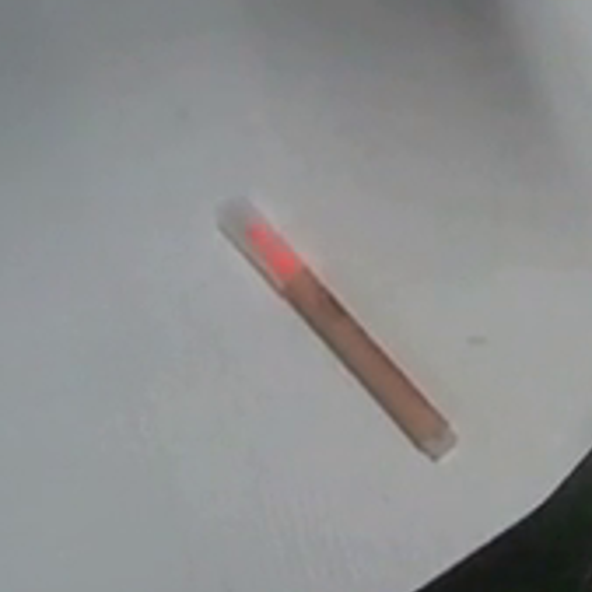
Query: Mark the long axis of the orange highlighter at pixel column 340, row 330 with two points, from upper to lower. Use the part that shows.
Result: column 227, row 204 and column 448, row 451
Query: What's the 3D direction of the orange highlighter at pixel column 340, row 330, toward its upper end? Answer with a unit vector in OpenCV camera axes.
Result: x=-0.56, y=-0.67, z=0.49
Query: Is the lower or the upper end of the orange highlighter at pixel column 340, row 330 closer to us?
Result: the lower end
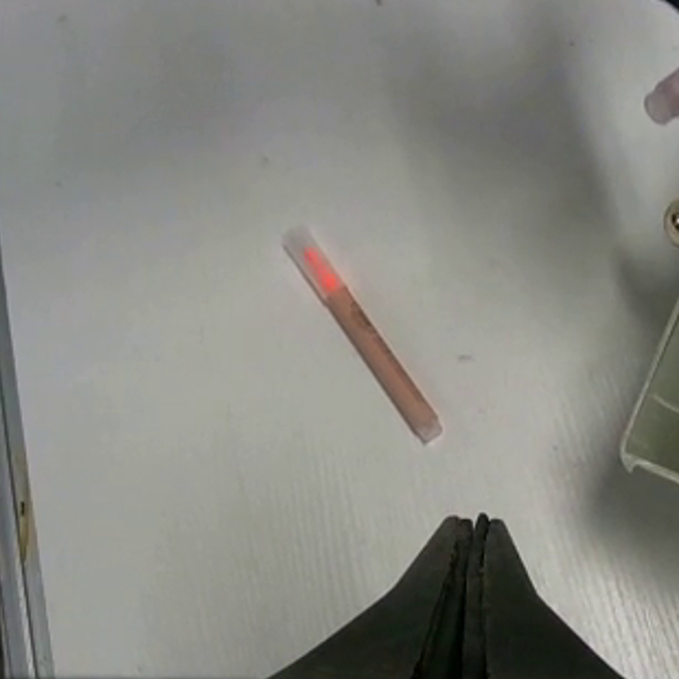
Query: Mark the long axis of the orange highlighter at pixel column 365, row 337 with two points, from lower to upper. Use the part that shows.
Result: column 435, row 439 and column 291, row 230
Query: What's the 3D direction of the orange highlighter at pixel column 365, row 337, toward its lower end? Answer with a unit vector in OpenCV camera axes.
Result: x=0.51, y=0.76, z=-0.41
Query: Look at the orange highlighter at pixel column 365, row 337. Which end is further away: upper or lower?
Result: the upper end
